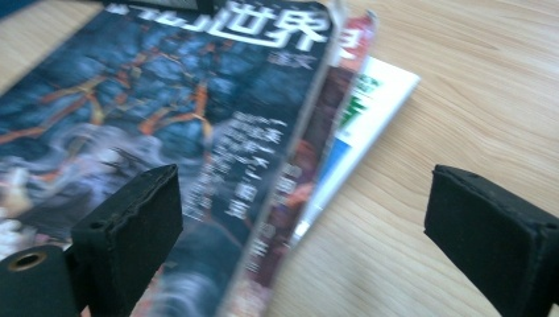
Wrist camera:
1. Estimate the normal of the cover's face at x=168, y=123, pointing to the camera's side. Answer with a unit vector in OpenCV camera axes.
(-0.04, -0.51, -0.86)
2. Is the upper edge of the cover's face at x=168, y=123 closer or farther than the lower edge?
Farther.
